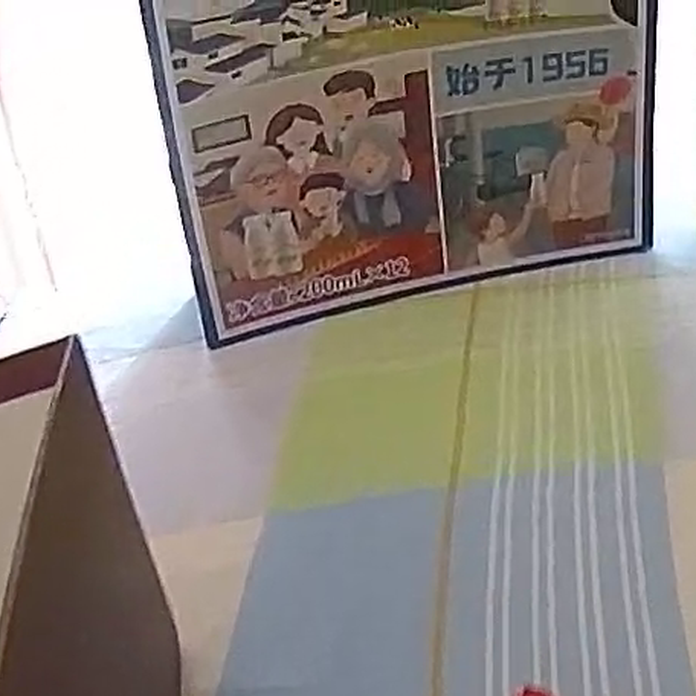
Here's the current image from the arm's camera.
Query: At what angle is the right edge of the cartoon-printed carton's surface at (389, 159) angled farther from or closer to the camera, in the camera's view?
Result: Farther from the camera by 11 deg
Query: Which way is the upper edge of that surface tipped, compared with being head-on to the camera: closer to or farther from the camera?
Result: Closer to the camera
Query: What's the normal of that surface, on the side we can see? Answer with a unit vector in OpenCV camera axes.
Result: (0.18, 0.41, -0.90)
